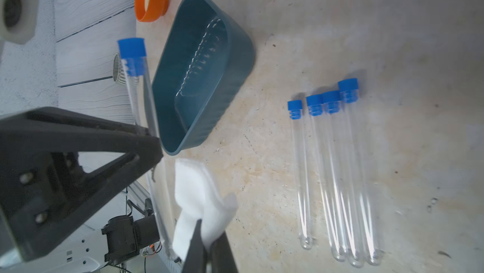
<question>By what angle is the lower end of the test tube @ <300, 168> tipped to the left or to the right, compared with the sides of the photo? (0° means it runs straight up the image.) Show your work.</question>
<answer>Ends: lower <307, 249>; upper <295, 100>
Result: right by 4 degrees</answer>
